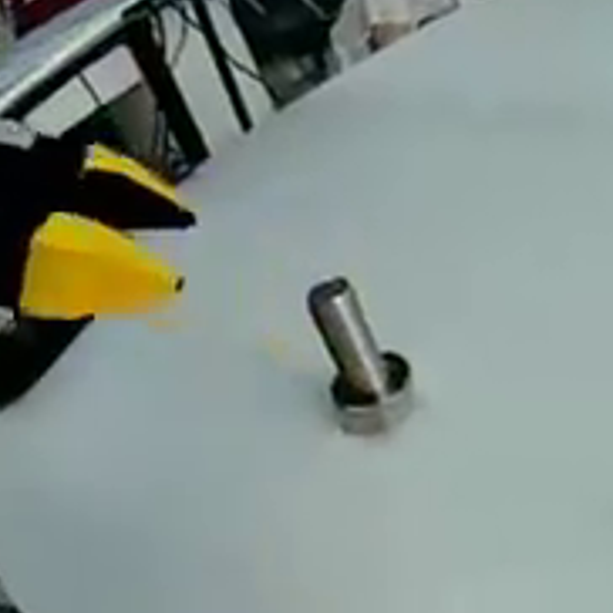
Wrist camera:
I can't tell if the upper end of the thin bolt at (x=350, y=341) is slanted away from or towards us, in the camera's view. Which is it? Towards us.
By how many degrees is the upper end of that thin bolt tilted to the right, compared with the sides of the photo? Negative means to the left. -25
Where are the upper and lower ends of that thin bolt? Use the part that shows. (x=322, y=282) and (x=378, y=400)
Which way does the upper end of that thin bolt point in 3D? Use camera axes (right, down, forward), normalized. x=-0.40, y=-0.79, z=-0.46
